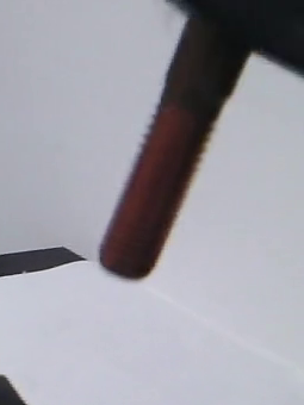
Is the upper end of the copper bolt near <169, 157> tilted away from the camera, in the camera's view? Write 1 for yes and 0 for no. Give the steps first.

Ends: upper <224, 23>; lower <121, 276>
Axis, lower to upper (right, down, forward): [0.32, -0.90, -0.30]
Result: 0

